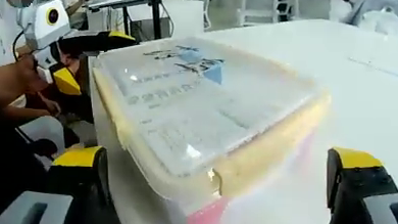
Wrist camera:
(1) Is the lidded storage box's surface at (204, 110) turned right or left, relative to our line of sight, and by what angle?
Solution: 2° left
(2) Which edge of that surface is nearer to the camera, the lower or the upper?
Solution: the lower edge
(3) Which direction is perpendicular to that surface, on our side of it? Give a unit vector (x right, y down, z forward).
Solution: (-0.03, -0.81, -0.58)
